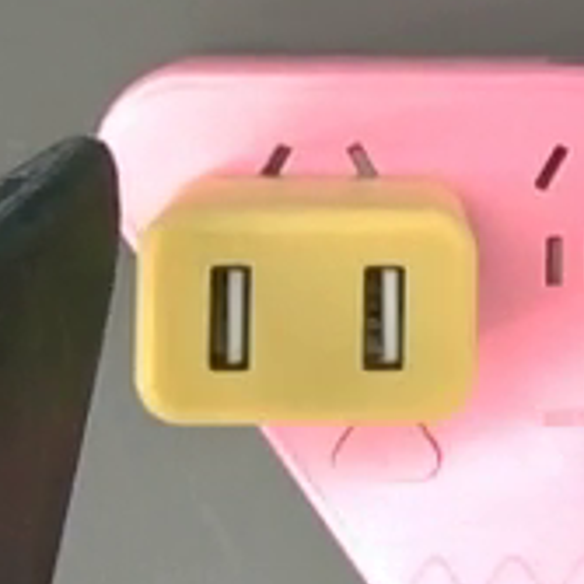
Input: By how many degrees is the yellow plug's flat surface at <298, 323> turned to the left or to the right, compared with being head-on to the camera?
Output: 5° left
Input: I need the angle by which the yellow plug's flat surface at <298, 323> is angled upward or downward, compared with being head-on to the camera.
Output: 2° up
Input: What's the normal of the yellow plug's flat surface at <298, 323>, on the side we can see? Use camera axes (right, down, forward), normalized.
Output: x=-0.09, y=-0.05, z=-0.99
